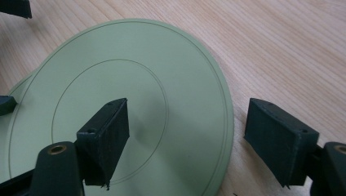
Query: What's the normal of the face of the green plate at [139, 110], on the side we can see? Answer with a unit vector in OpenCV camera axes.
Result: [-0.15, -0.28, -0.95]
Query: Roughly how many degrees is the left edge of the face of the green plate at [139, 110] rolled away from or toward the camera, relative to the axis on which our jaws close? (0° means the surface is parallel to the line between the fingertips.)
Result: away by 9°
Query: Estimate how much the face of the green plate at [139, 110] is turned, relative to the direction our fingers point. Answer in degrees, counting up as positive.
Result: 34
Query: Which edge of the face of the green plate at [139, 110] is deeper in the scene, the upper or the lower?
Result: upper
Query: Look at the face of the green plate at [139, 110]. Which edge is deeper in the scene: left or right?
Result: left
